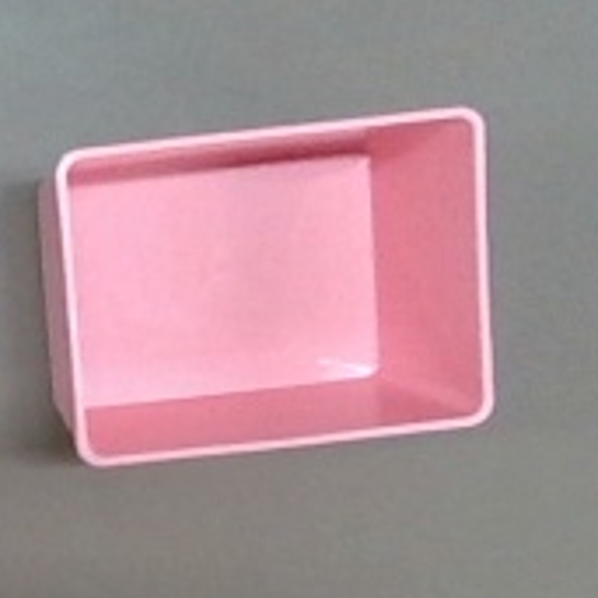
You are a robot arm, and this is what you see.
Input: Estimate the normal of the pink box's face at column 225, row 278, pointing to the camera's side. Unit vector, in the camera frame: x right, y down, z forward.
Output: [0.36, 0.08, -0.93]
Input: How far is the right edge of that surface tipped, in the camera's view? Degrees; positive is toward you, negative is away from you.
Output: -19
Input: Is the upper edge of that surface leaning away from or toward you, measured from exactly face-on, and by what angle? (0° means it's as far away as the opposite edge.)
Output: 4° toward.
